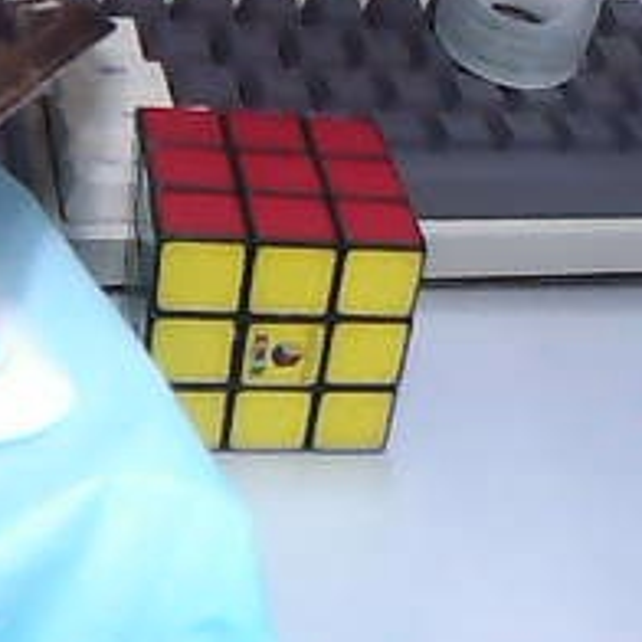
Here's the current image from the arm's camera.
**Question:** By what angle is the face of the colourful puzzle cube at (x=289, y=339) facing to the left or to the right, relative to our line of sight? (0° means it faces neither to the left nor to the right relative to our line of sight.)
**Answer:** right by 6°

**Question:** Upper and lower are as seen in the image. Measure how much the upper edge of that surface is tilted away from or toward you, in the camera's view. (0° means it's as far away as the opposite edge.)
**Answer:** toward by 42°

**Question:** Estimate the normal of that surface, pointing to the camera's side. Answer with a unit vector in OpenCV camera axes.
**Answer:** (0.09, 0.65, -0.75)

